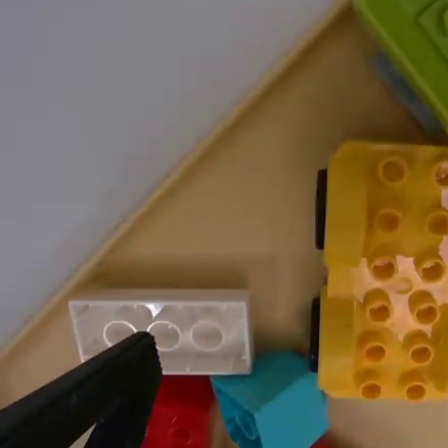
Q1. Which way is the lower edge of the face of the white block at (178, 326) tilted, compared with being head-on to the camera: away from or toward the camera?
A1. Away

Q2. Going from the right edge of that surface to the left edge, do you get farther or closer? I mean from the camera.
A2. Farther

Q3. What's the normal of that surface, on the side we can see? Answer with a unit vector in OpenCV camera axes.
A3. x=-0.24, y=0.28, z=-0.93

